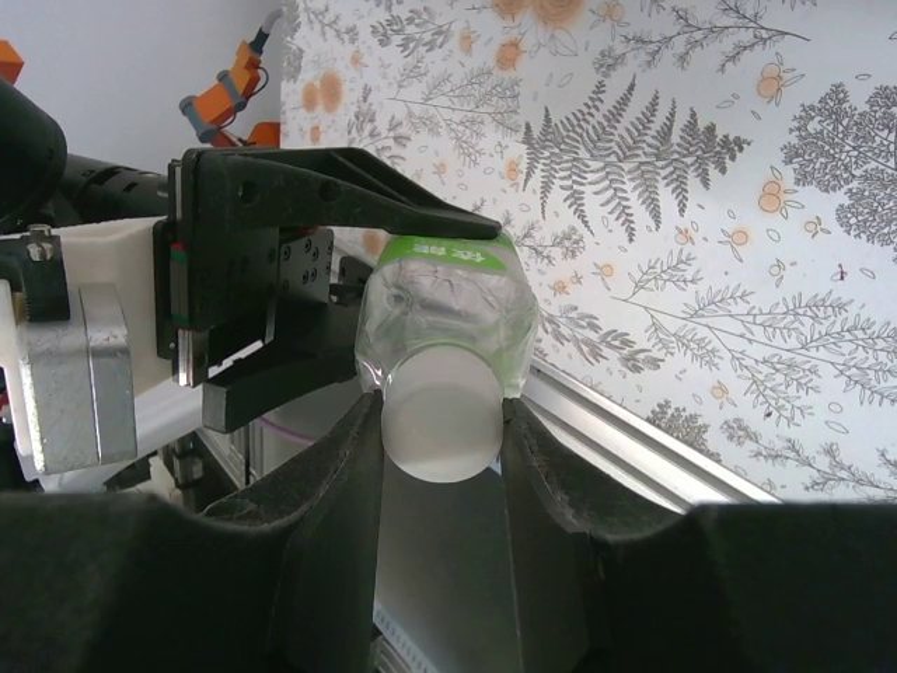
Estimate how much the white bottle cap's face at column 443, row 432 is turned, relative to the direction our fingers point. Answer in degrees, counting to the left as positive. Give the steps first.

Normal (right, down, forward): x=0.01, y=0.34, z=-0.94
Fingers: x=0.01, y=-0.77, z=0.64
Result: -1

